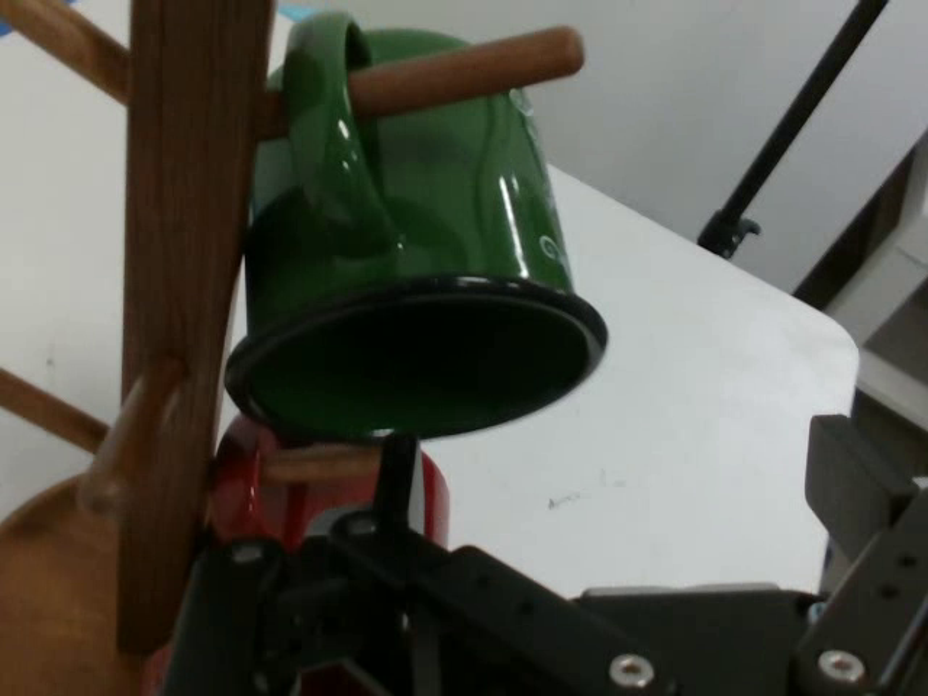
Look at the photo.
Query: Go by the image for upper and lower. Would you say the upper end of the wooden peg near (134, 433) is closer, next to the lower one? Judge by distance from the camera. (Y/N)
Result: N
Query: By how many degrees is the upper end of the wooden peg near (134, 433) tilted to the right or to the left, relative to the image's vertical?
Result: 27 degrees to the right.
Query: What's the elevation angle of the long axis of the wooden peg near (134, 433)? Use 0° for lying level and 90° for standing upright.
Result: 29 degrees.
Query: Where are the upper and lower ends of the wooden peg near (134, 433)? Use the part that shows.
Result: (172, 358) and (94, 511)
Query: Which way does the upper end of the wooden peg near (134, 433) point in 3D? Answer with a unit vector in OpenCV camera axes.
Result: (-0.13, -0.35, 0.93)
